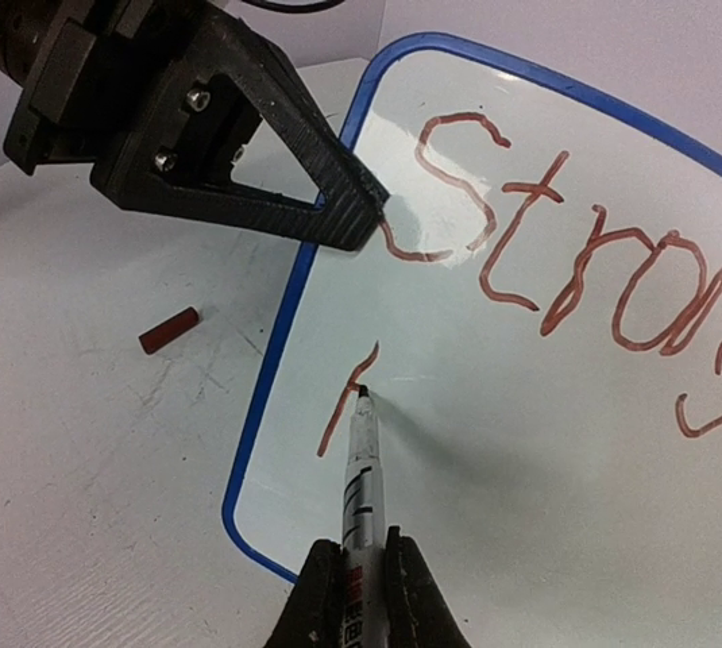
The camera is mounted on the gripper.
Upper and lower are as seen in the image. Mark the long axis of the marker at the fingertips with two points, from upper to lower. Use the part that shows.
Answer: 363,386 and 364,647
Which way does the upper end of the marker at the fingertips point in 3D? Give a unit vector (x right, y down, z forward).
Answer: (0.00, -0.40, 0.92)
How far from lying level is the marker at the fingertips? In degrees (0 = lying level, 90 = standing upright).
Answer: 26°
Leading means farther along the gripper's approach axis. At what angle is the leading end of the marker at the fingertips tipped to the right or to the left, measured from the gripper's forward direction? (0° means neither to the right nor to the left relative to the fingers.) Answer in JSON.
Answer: {"direction": "none", "degrees": 0}
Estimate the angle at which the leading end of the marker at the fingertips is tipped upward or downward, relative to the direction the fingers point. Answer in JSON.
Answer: {"direction": "down", "degrees": 2}
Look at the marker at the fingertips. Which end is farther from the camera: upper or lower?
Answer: upper
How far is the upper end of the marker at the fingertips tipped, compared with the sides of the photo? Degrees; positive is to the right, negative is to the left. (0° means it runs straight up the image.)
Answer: 0
